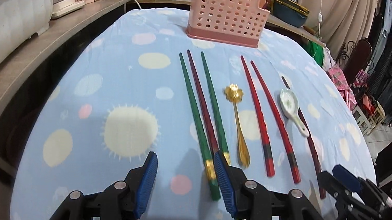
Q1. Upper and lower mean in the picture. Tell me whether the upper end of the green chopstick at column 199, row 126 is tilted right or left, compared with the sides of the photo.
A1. left

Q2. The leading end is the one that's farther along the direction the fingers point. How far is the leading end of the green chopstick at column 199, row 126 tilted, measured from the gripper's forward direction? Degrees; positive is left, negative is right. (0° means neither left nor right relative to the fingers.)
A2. 11

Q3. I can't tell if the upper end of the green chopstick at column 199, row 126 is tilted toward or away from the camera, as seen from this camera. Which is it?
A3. away

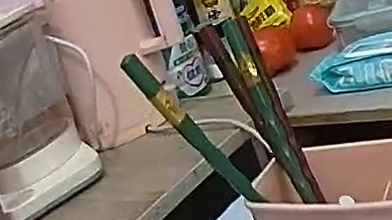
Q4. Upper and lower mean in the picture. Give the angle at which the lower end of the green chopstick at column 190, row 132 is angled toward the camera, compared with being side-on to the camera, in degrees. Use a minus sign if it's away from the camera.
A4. -22

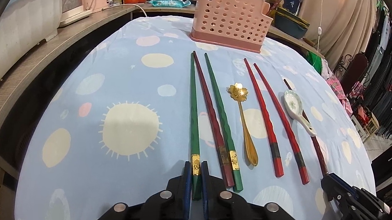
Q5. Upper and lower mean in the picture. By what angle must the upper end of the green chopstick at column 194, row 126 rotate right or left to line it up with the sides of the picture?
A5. turn it 2° right

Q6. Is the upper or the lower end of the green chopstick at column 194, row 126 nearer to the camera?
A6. lower

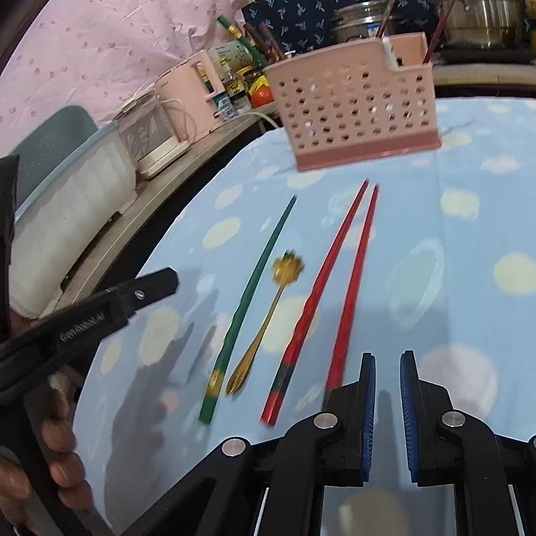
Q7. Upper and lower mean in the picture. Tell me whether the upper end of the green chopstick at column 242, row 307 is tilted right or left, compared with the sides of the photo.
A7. right

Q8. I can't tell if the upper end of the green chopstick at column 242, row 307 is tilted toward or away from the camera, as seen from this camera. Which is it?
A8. away

